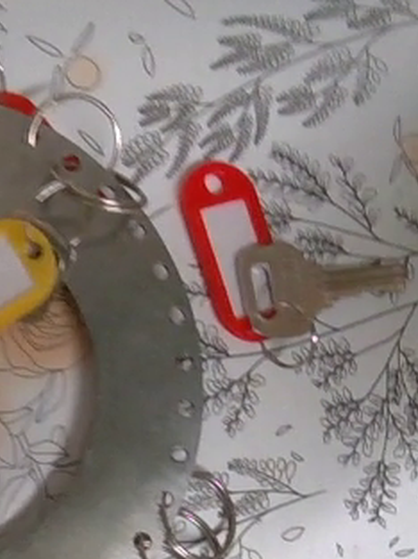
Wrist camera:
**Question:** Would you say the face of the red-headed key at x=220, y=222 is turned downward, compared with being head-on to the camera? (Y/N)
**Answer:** N

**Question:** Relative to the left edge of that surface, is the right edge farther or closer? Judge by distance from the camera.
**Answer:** Farther.

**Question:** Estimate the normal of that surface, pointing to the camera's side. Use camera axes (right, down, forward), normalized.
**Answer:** [0.42, -0.27, -0.87]

